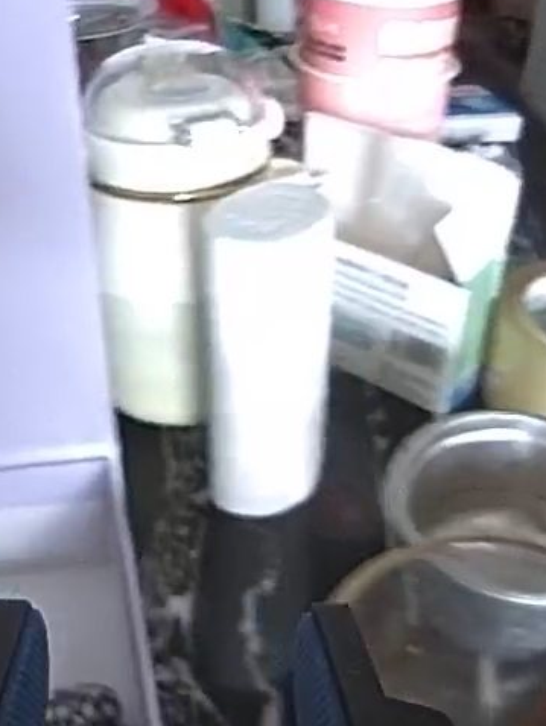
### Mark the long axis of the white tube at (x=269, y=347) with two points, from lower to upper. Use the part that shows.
(x=262, y=516) and (x=273, y=179)

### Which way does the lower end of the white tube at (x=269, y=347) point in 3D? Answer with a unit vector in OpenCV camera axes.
x=-0.03, y=0.82, z=0.57

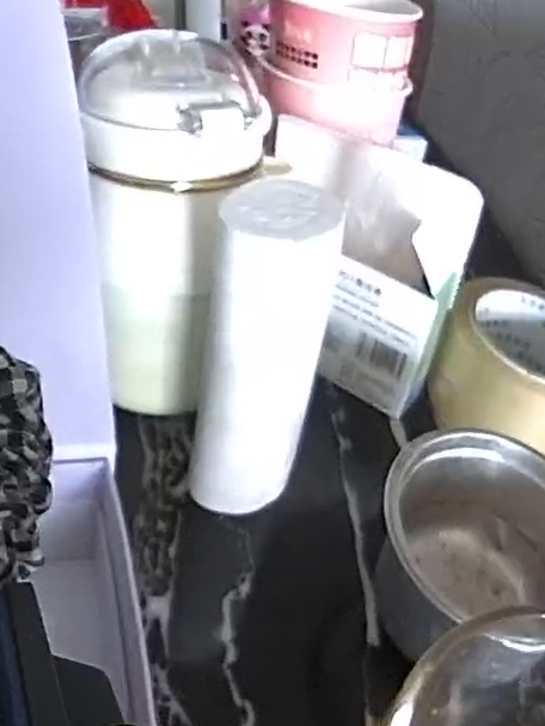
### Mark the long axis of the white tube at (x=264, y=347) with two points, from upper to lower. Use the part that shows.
(x=284, y=178) and (x=232, y=515)

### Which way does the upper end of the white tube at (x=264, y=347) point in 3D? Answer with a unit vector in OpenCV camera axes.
x=0.15, y=-0.80, z=-0.58

